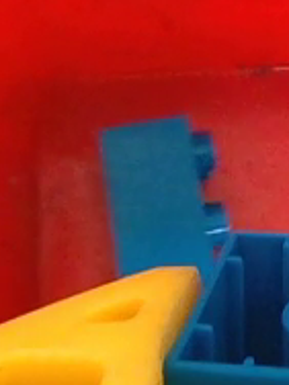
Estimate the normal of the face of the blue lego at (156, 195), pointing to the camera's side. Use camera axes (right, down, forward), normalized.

x=-0.04, y=-0.07, z=-1.00

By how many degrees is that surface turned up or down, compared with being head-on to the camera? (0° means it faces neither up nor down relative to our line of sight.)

up by 4°

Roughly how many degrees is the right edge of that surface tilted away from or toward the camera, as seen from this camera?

toward by 2°

